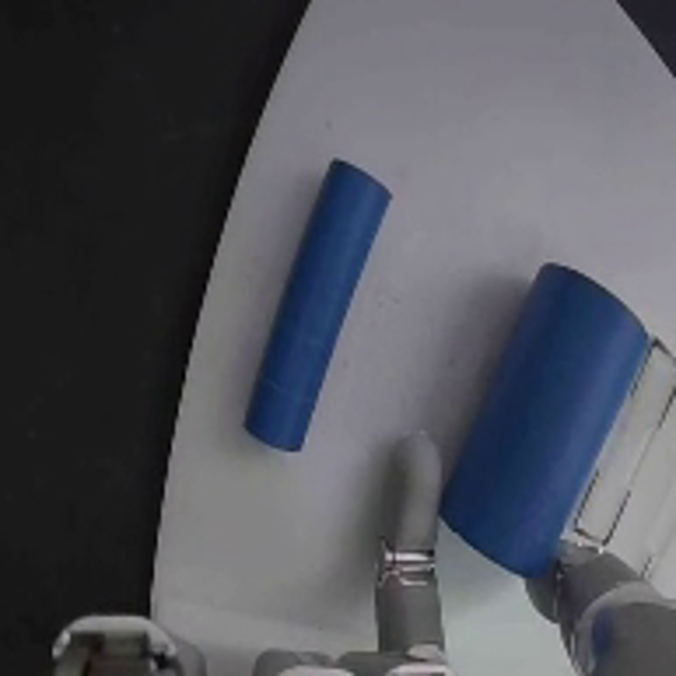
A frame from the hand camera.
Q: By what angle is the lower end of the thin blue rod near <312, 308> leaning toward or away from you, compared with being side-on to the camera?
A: 2° away from me
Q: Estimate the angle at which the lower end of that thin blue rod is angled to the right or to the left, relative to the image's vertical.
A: 19° to the left
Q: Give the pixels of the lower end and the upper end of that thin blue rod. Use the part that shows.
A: <270, 446> and <364, 172>
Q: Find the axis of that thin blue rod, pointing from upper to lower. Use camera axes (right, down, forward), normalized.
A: [-0.38, 0.92, 0.06]
